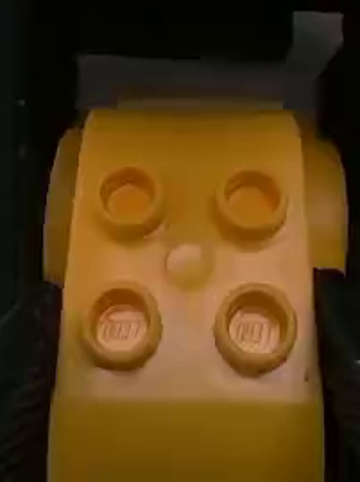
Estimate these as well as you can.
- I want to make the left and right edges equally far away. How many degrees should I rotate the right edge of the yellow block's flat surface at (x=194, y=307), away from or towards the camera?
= 0 deg
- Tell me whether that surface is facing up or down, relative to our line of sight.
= up
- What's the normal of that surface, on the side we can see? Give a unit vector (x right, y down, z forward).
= x=-0.02, y=-0.34, z=-0.94
